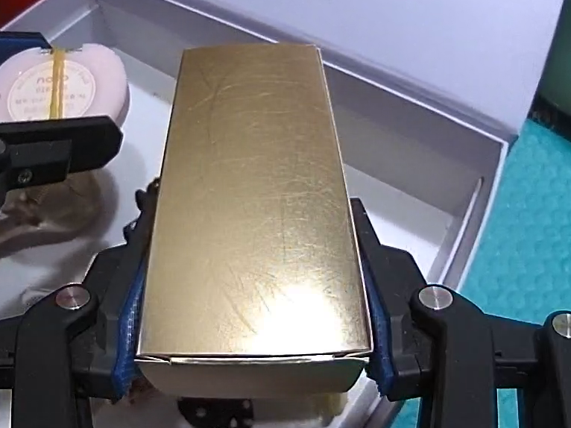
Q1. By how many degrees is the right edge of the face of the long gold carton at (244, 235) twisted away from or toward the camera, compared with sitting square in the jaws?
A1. 1 degree toward the camera

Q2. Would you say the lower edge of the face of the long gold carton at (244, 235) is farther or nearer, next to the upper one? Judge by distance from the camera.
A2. Nearer

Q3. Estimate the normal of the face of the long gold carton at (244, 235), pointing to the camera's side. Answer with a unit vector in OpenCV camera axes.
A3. (0.04, -0.58, -0.81)

